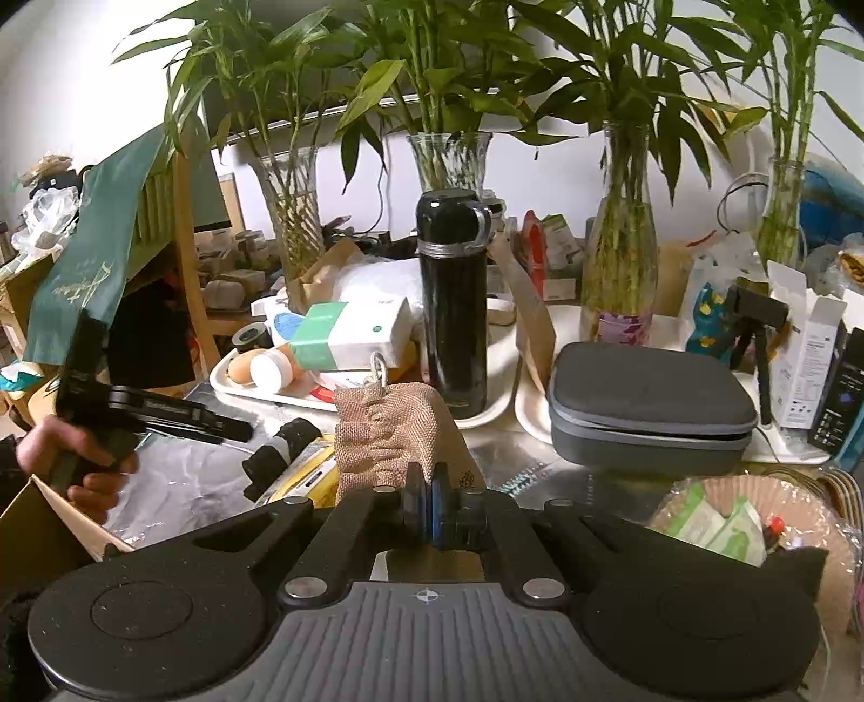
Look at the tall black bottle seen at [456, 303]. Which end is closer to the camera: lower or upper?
the upper end
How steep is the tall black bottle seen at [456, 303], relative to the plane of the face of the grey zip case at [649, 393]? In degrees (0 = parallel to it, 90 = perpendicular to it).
82°
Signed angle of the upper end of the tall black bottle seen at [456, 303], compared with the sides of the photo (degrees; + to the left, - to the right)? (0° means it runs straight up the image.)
2
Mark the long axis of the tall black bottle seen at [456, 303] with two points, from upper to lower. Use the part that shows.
[451, 189] and [460, 418]
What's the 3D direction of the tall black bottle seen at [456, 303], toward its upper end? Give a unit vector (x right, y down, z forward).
(-0.06, -0.83, -0.55)
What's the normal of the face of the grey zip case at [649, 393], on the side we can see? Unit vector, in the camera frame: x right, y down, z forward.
(-0.12, -0.89, -0.44)
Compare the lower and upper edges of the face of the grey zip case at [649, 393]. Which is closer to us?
the lower edge
